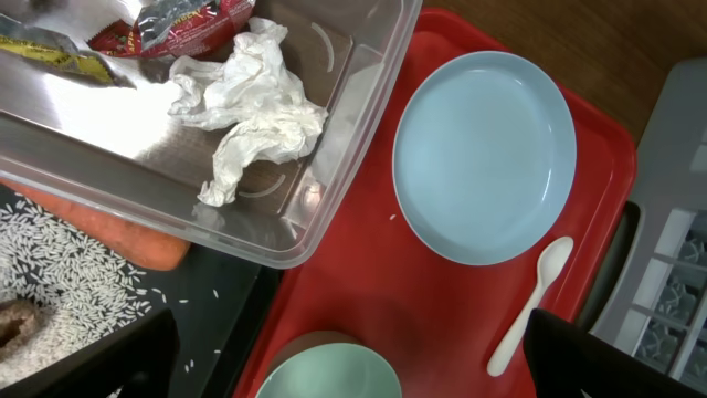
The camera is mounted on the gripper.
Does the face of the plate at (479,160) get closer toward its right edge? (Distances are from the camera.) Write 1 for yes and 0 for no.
0
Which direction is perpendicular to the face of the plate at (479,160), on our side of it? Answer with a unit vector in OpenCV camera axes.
[0.25, 0.12, -0.96]
